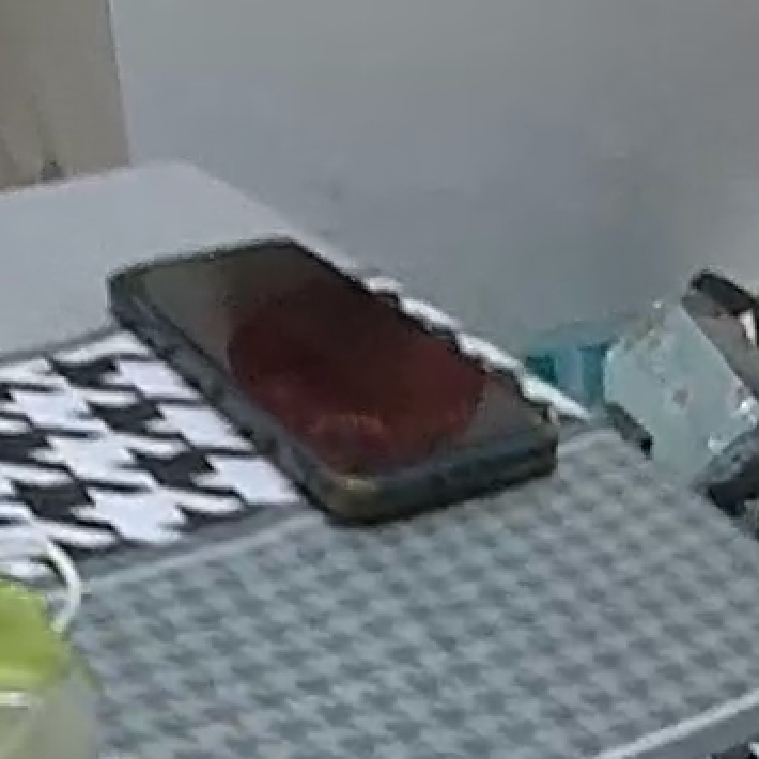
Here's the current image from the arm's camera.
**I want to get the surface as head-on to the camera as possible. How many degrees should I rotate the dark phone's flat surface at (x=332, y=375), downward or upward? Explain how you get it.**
Normal (right, down, forward): x=0.03, y=-0.89, z=-0.46
Result: turn it down by 63 deg

